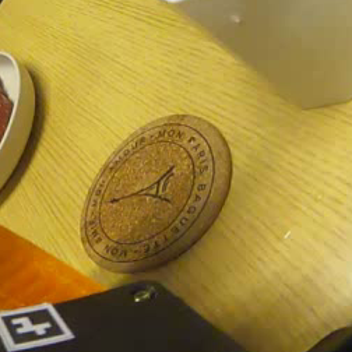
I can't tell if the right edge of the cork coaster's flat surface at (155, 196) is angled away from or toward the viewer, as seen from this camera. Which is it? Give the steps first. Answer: Normal (right, down, forward): (-0.59, -0.30, -0.75)
Result: Toward.
